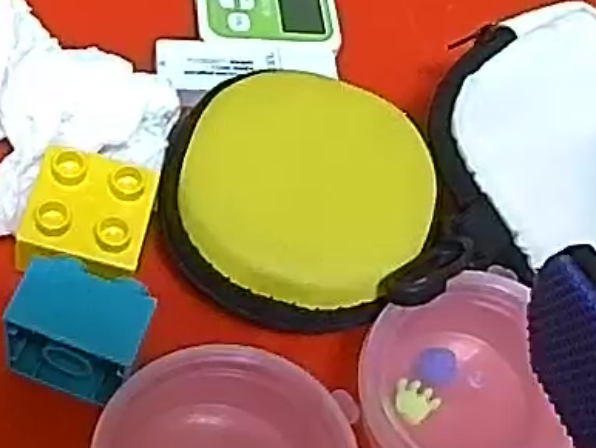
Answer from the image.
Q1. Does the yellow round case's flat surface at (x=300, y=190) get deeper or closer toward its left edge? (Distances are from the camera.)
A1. Closer.

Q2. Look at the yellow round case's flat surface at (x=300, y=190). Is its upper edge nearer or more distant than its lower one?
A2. More distant.

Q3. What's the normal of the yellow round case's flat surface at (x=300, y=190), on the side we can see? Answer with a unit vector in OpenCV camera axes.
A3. x=0.22, y=-0.46, z=-0.86

